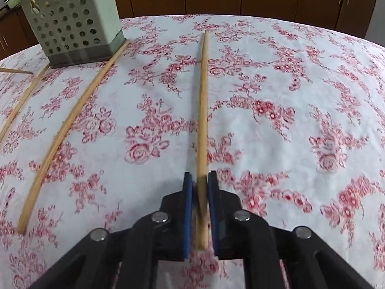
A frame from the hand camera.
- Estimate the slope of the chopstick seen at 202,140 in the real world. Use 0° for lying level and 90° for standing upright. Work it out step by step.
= Ends: lower 199,249; upper 204,30
Axis, upper to lower (right, down, forward): (-0.05, 0.82, -0.57)
Up: (-0.06, -0.55, -0.83)
Result: 1 degree
